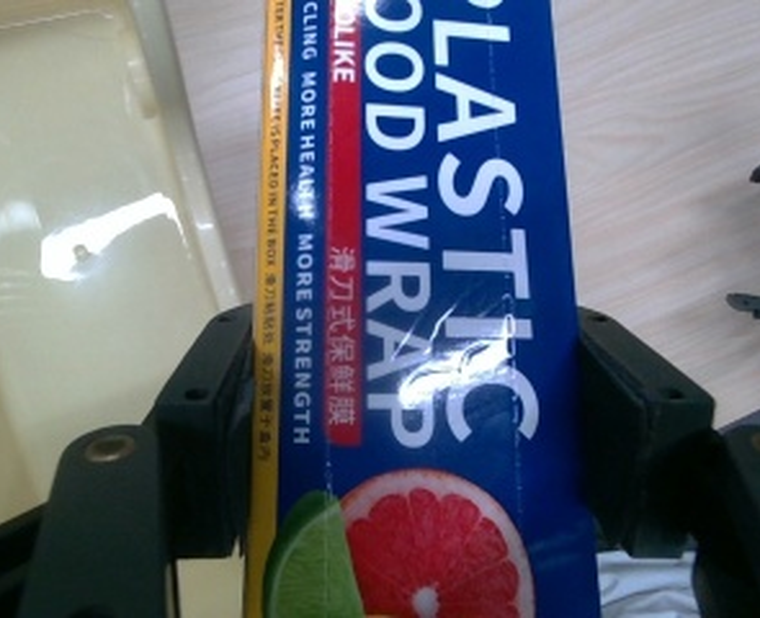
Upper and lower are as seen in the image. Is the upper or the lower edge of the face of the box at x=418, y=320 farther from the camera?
the upper edge
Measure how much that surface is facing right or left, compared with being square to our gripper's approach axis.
6 degrees right
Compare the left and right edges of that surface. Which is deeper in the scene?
the right edge
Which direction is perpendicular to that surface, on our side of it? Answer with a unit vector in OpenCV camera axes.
(0.14, -0.24, -0.96)
